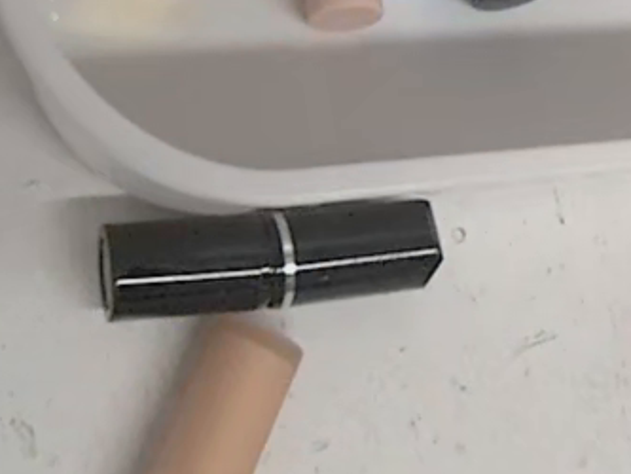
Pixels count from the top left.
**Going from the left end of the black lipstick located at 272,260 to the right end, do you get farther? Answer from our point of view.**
Yes.

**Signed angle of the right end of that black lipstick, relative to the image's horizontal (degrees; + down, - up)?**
-8

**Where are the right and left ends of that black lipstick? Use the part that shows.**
441,237 and 98,284

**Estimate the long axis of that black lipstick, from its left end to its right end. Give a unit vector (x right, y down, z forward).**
x=0.96, y=-0.12, z=0.25

